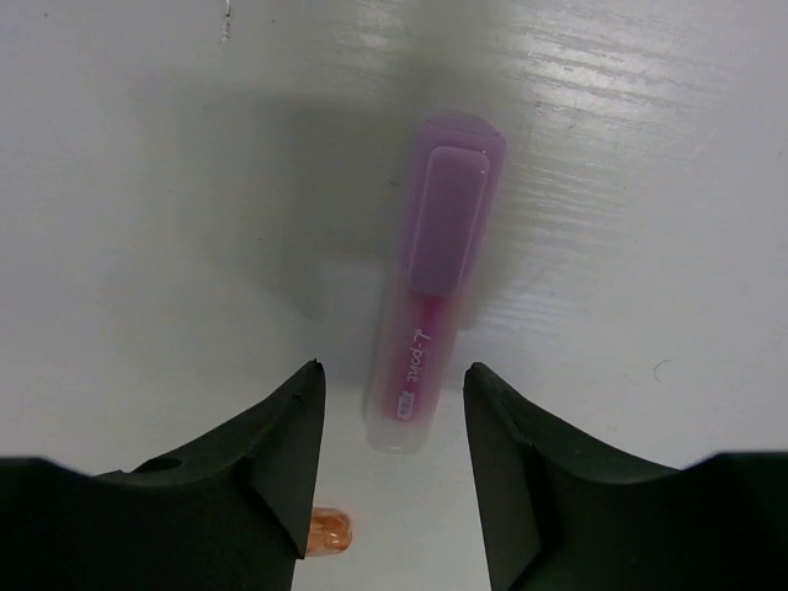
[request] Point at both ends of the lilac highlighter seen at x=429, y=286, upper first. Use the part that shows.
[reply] x=468, y=115 and x=392, y=452
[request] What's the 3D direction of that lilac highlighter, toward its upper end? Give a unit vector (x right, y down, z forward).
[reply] (0.14, -0.82, -0.56)
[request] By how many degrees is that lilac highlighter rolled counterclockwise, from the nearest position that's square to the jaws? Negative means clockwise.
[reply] -9
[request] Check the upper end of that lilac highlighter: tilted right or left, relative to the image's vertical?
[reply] right
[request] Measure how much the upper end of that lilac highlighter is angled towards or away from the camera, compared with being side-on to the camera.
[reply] 37 degrees towards
